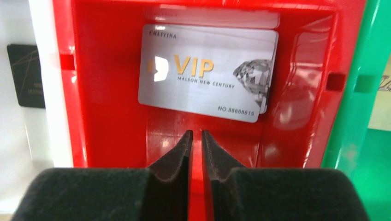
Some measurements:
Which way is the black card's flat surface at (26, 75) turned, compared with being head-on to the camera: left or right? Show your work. Normal (right, down, forward): [-0.13, 0.26, -0.96]
Result: Left
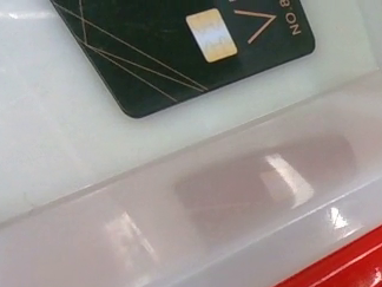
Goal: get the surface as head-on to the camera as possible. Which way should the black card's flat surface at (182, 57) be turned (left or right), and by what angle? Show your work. Normal (right, down, forward): [0.22, 0.11, -0.97]
Result: Turn it 12° left
